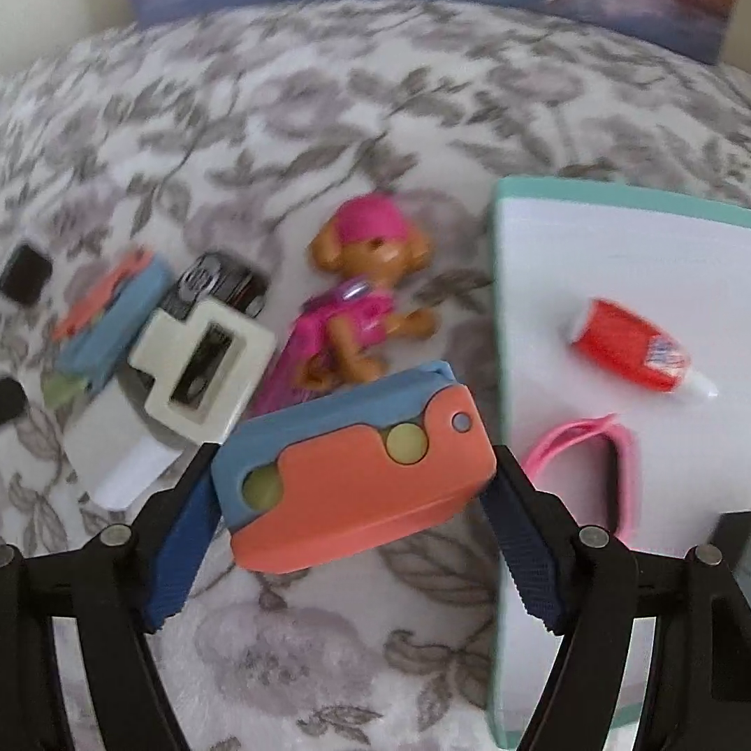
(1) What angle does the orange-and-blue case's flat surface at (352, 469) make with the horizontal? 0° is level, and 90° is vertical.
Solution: 4°.
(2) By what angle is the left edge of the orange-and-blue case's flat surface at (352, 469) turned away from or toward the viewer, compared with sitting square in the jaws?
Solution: Away by 3°.
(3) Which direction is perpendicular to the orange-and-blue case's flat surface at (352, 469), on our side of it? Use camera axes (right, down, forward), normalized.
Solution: (0.01, -0.30, -0.95)
